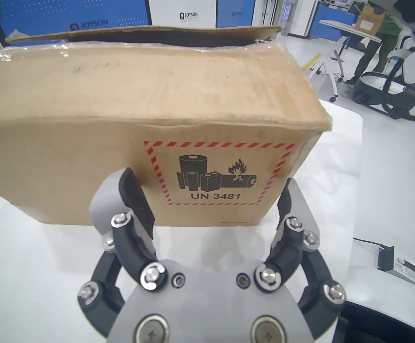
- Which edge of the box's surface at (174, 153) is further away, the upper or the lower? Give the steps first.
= Normal (right, down, forward): x=0.01, y=0.76, z=-0.65
Result: Lower.
